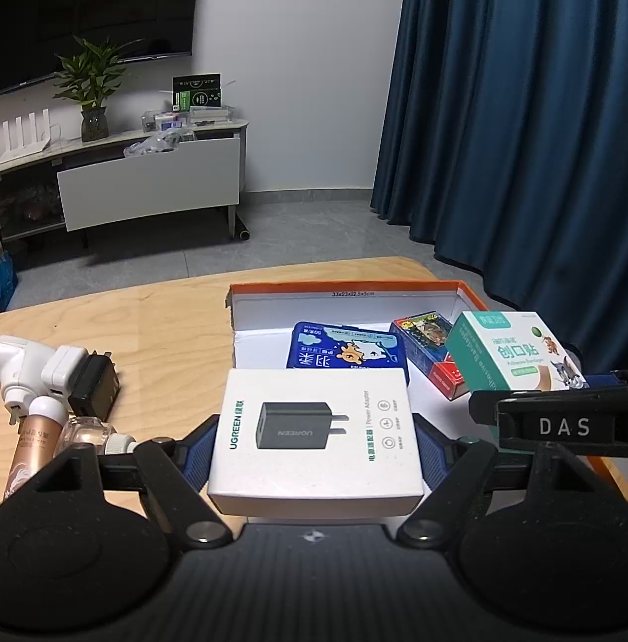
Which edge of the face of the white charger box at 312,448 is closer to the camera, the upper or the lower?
the lower edge
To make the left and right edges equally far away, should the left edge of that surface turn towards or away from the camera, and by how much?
turn it 1° towards the camera
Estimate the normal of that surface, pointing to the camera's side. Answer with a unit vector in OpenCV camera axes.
x=-0.02, y=-0.74, z=-0.67
